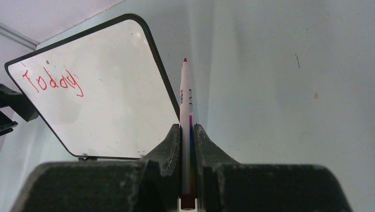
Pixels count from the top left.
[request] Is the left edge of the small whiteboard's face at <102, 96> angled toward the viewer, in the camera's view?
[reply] No.
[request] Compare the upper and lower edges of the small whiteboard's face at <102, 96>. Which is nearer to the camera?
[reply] Upper.
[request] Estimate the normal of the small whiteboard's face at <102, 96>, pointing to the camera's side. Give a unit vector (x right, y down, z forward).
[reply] (-0.21, 0.49, -0.85)
